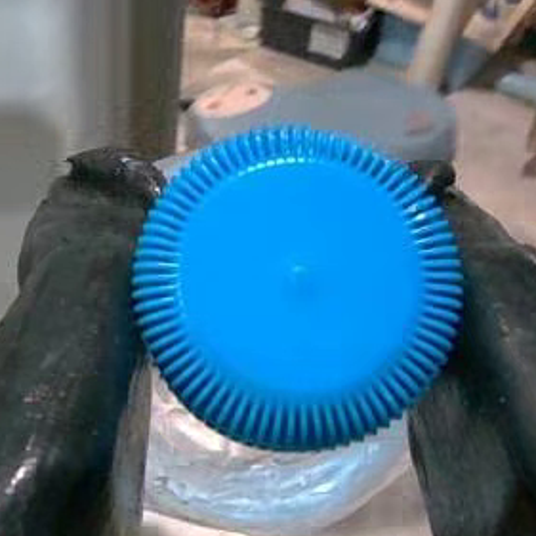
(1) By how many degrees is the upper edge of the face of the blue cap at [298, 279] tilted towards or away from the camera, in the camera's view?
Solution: 6° away.
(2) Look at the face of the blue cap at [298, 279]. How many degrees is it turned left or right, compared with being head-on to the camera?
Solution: 6° right.
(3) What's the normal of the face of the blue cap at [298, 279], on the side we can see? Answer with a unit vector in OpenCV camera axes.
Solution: (0.06, -0.12, -0.99)
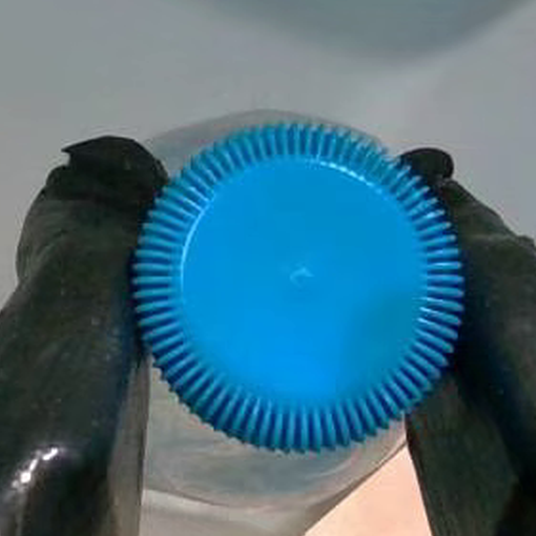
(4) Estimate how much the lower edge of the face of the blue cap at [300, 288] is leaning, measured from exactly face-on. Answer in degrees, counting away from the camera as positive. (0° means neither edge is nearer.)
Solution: 1
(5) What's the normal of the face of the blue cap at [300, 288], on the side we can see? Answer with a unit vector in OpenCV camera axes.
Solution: (0.08, -0.01, -1.00)
